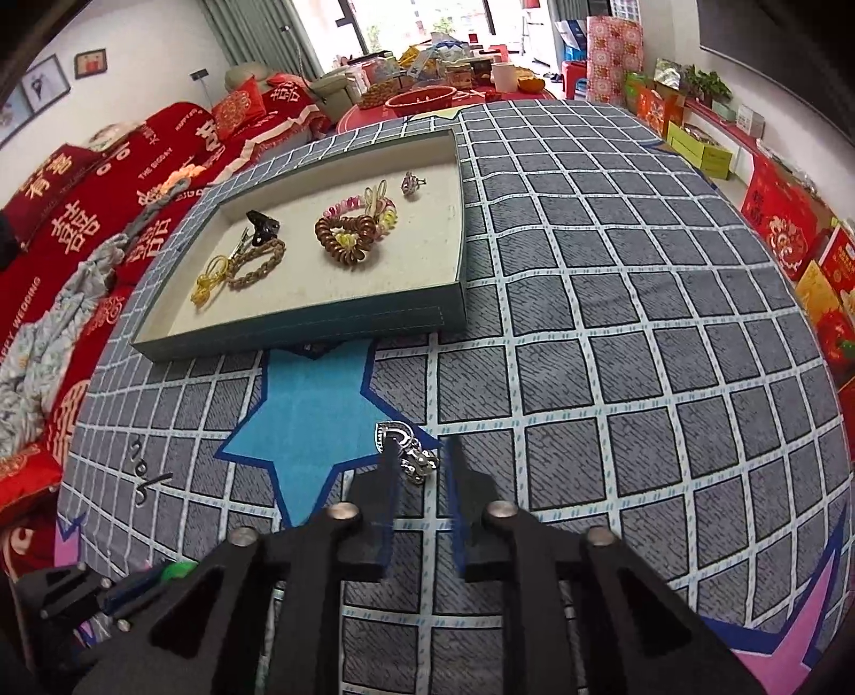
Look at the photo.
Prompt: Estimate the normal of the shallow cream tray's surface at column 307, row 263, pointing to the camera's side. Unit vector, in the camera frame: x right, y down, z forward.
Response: x=-0.21, y=-0.53, z=-0.82

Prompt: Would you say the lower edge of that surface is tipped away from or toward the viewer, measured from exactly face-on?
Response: toward the viewer

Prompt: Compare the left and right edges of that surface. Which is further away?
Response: the left edge

